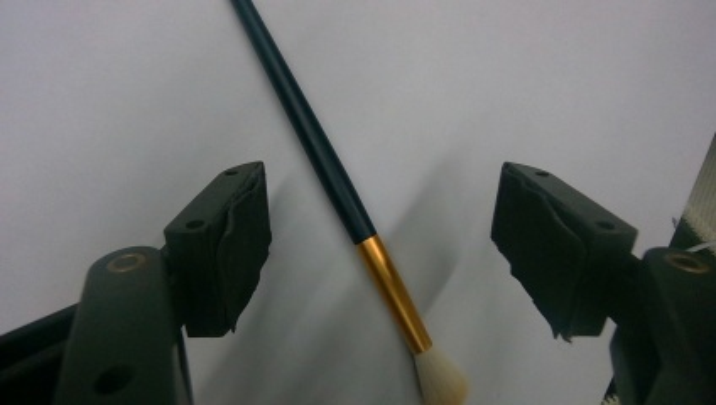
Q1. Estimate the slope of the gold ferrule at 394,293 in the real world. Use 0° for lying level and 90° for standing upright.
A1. 2°

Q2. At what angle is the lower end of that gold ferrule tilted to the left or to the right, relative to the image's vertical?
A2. 28° right

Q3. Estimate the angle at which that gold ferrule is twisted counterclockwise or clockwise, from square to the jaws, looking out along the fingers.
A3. 30° CCW

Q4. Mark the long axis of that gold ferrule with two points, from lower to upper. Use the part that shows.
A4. 425,350 and 366,240

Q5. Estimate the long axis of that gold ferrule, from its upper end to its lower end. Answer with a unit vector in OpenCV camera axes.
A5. [0.47, 0.88, -0.04]

